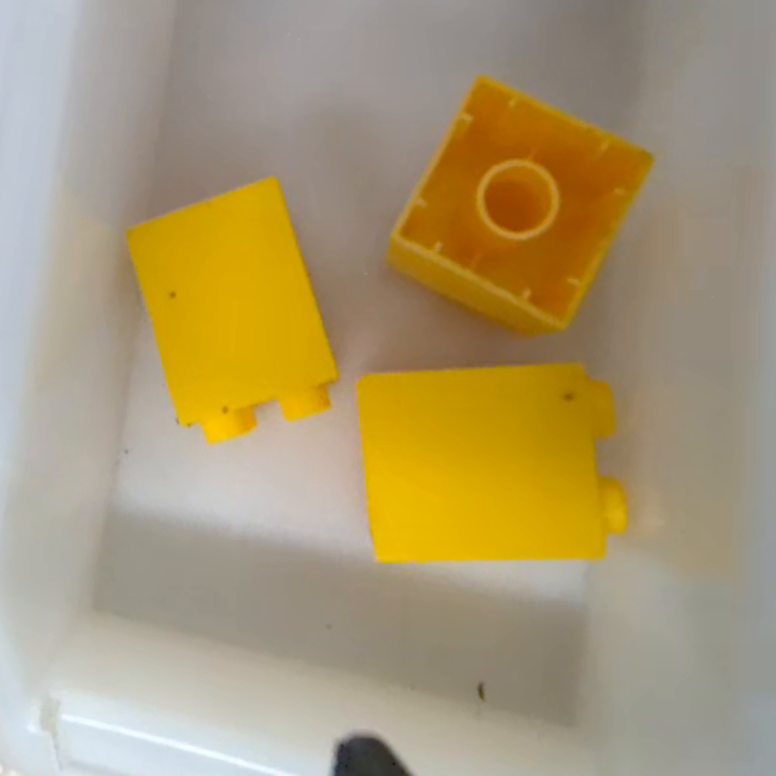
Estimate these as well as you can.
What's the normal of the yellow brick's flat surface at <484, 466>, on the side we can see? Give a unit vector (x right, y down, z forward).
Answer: [0.06, 0.02, -1.00]
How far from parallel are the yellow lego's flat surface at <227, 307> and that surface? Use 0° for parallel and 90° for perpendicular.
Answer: 1°
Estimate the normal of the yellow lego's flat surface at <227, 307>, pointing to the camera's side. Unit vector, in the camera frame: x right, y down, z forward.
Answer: [0.04, 0.01, -1.00]
